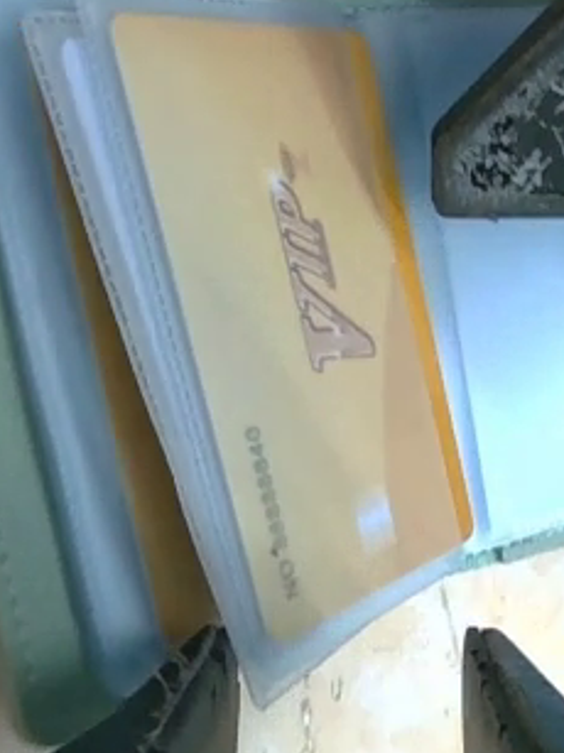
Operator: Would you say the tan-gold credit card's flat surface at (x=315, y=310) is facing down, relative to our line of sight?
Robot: No.
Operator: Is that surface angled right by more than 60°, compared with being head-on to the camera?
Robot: No.
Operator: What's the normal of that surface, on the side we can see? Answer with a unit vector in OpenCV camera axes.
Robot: x=0.70, y=-0.15, z=-0.70
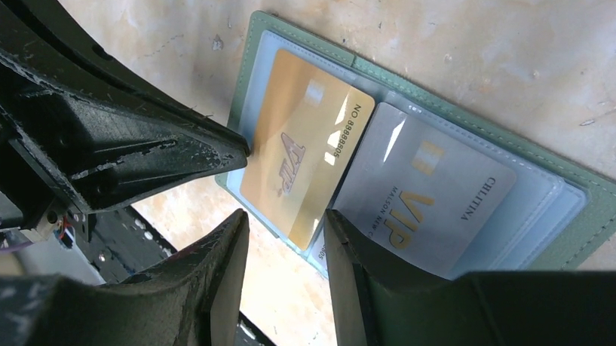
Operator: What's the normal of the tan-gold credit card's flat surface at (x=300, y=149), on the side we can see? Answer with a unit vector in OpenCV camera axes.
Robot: x=-0.57, y=0.23, z=-0.78
